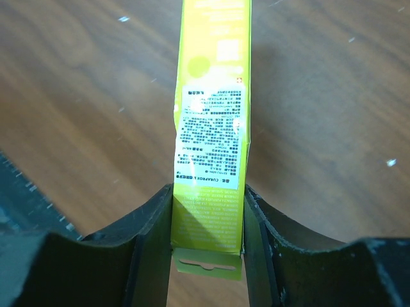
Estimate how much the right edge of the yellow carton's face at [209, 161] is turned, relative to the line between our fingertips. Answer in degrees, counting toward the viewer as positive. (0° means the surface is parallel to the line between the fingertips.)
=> 9
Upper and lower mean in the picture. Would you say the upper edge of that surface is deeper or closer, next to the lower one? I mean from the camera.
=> Deeper
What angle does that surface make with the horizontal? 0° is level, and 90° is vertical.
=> 20 deg
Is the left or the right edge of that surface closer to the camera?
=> Right
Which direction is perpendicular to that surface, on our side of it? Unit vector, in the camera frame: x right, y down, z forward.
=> [-0.18, -0.19, -0.96]
